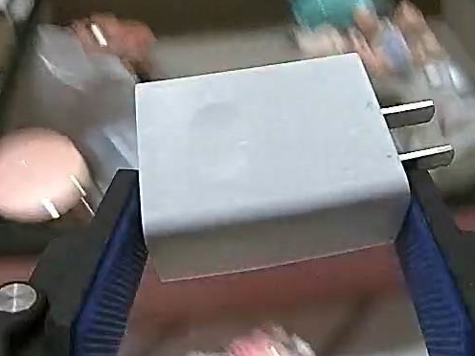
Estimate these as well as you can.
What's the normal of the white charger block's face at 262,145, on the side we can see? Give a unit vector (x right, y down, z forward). x=-0.06, y=-0.55, z=-0.83
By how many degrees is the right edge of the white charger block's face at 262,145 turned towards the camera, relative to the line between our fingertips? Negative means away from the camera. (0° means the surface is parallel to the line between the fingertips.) 2
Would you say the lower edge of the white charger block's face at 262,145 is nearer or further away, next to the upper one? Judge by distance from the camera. Nearer
